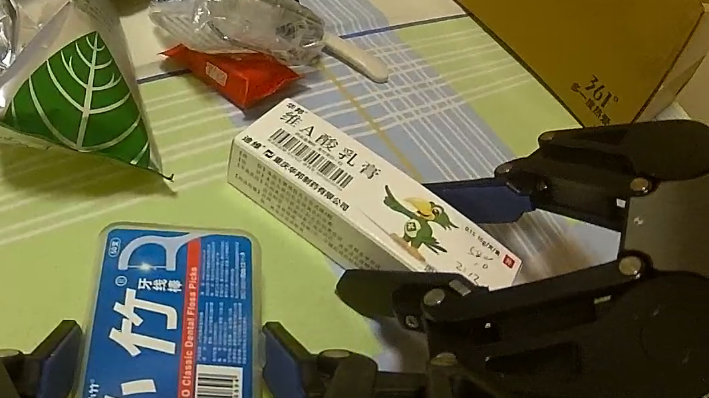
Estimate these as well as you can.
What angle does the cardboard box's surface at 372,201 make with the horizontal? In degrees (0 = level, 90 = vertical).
4°

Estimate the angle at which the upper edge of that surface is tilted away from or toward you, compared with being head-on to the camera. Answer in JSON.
{"direction": "away", "degrees": 38}

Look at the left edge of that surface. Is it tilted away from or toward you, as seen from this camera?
toward

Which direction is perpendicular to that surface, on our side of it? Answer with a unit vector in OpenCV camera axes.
x=0.26, y=-0.59, z=-0.76

